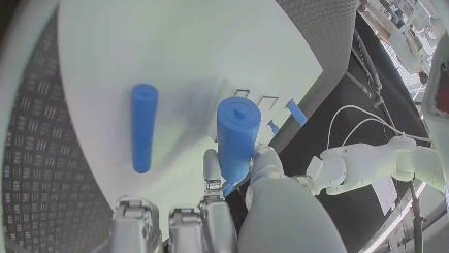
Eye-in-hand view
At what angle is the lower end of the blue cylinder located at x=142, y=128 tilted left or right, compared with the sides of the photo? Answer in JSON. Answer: {"direction": "left", "degrees": 4}
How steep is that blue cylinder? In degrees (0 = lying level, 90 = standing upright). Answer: 0°
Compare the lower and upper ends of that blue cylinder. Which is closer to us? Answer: Upper
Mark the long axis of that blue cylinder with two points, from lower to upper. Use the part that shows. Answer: x=141, y=172 and x=146, y=84
